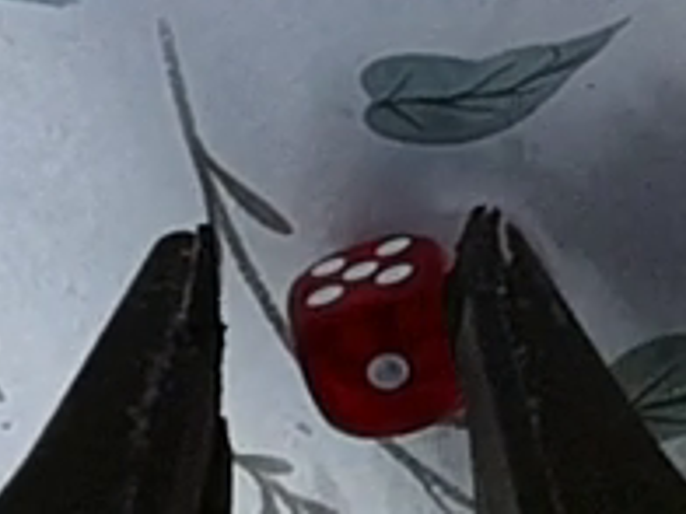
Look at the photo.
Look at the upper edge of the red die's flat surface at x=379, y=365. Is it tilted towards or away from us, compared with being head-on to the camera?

towards

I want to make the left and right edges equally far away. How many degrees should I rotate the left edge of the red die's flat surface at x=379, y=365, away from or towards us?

turn it 1 deg away from us

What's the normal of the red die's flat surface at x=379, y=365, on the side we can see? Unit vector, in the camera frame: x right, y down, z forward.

x=-0.01, y=0.43, z=-0.90

